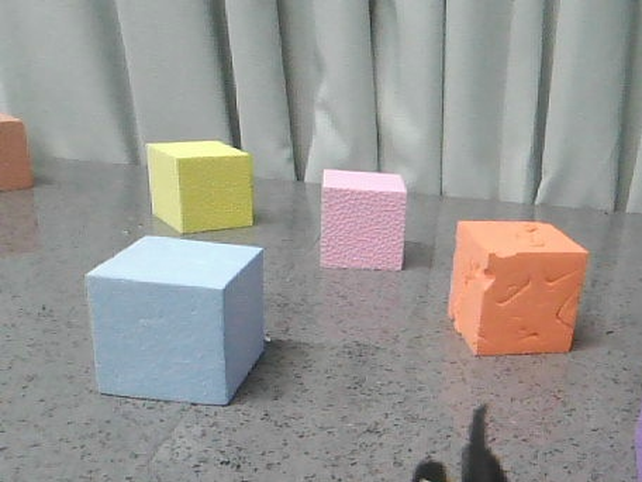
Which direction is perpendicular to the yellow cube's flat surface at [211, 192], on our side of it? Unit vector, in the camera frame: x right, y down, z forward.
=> (0.48, 0.28, -0.83)
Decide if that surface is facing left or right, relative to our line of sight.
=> right
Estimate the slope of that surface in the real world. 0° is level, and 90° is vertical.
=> 89 degrees
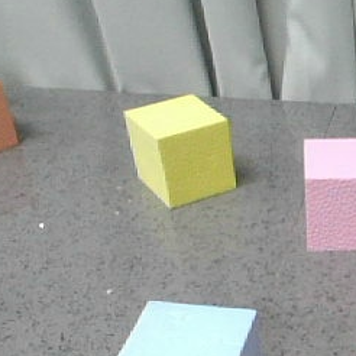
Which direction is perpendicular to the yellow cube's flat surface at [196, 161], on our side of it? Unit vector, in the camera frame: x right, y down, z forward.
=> (0.39, 0.39, -0.84)
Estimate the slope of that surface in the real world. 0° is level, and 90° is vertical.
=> 90 degrees
